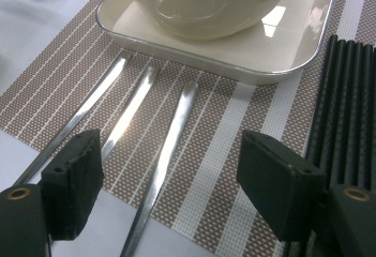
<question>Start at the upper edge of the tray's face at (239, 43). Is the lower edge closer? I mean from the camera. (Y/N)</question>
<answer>Y</answer>
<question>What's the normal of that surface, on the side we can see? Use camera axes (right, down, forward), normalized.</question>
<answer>x=0.02, y=-0.46, z=-0.89</answer>
